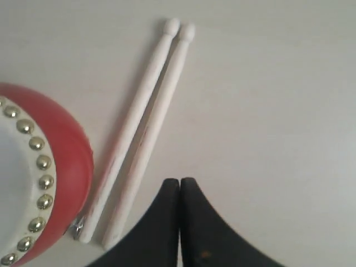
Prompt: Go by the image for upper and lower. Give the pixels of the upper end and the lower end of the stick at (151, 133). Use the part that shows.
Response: (191, 24) and (108, 249)

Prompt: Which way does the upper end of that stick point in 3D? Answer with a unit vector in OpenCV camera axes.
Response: (0.35, -0.94, -0.05)

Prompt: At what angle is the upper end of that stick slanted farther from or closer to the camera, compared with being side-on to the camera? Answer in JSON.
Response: {"direction": "closer", "degrees": 5}

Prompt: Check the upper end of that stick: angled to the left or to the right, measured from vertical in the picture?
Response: right

